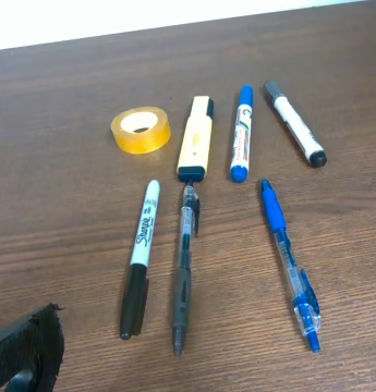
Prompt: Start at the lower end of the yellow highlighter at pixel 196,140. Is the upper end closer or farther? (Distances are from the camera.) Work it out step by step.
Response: Ends: upper 204,95; lower 189,183
Axis, lower to upper (right, down, forward): [0.12, -0.75, 0.65]
Result: farther

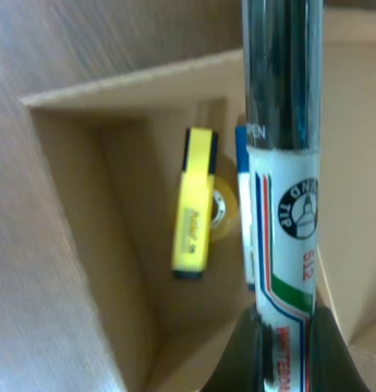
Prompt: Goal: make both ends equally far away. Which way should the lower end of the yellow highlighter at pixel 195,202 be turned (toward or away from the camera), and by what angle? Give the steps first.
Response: Ends: lower 187,278; upper 203,128
Axis, upper to lower (right, down, forward): [-0.10, 0.99, 0.07]
Result: turn it toward the camera by 5°

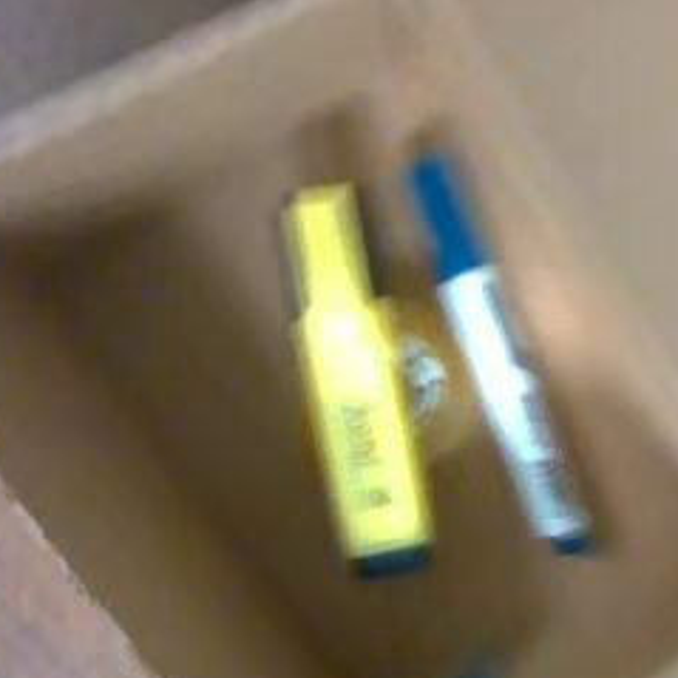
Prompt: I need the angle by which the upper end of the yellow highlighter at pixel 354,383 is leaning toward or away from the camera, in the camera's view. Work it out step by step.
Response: Ends: upper 317,187; lower 392,575
Axis, lower to upper (right, down, forward): [-0.17, -0.98, -0.05]
Result: toward by 6°

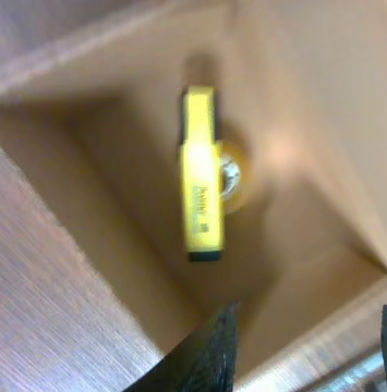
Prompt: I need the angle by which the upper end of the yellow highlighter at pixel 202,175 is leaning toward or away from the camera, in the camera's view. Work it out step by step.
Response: Ends: upper 199,86; lower 205,261
Axis, lower to upper (right, down, forward): [-0.04, -0.98, -0.17]
Result: toward by 7°

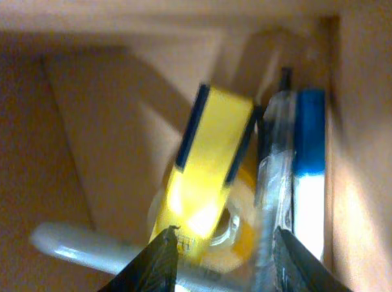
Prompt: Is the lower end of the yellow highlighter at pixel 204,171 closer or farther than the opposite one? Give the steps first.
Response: Ends: lower 177,257; upper 230,91
Axis, upper to lower (right, down, forward): [-0.27, 0.91, 0.31]
Result: farther

